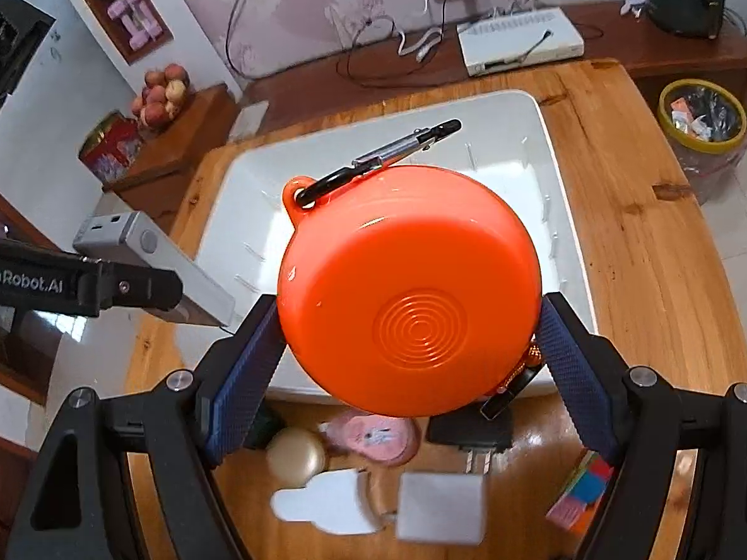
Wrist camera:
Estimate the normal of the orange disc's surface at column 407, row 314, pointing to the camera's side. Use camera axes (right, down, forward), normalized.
(0.01, 0.41, -0.91)
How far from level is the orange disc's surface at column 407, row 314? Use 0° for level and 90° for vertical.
55°
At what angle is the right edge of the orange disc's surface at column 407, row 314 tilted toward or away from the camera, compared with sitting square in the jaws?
6° away from the camera
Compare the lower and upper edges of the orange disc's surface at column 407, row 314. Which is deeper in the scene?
the lower edge
